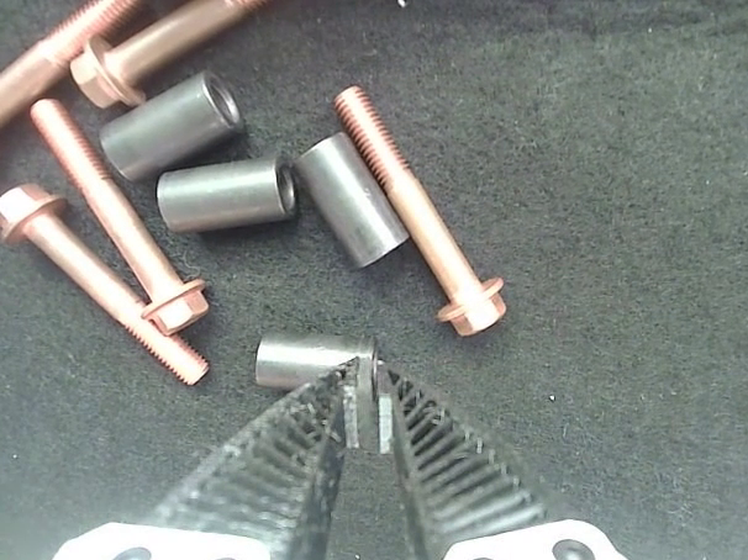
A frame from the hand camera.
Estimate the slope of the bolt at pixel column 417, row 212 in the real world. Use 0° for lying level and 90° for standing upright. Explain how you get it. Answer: Ends: upper column 344, row 90; lower column 486, row 328
Axis, lower to upper (right, down, forward): x=-0.52, y=-0.86, z=0.00
Up: x=-0.13, y=0.19, z=-0.97
Result: 6°
